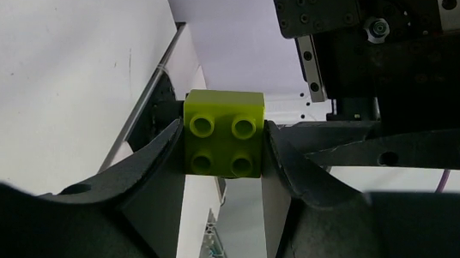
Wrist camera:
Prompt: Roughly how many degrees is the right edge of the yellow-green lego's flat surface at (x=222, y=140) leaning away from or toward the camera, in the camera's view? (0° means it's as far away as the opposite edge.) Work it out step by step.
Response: Normal (right, down, forward): (-0.02, 0.37, -0.93)
Result: 3° toward

